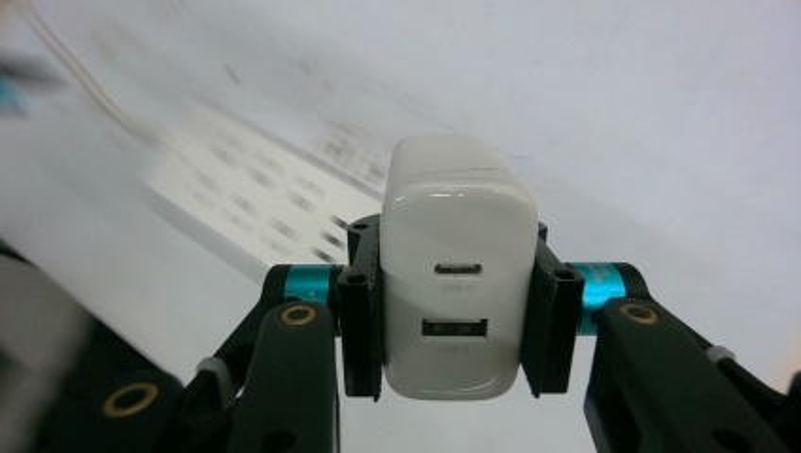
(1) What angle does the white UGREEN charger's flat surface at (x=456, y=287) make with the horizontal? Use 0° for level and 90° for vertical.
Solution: 31°
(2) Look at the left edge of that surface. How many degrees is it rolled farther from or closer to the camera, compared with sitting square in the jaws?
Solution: 0°
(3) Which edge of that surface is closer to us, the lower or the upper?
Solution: Upper
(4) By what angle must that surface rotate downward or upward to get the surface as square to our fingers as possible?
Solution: Turn it up by 2°
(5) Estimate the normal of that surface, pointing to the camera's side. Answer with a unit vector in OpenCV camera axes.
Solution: x=0.00, y=0.34, z=-0.94
